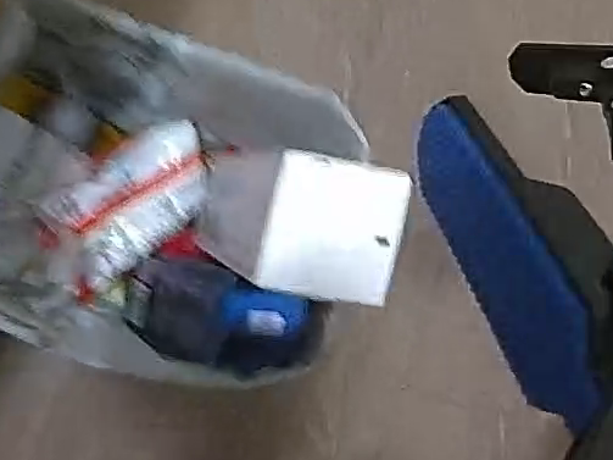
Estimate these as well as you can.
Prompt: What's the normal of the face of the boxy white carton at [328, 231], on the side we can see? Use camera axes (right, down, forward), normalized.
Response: [0.21, 0.08, -0.97]

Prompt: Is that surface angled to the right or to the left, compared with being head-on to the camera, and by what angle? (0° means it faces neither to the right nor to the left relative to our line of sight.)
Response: Right by 14°.

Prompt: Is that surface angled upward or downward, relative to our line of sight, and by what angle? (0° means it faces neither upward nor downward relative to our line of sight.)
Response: Down by 5°.

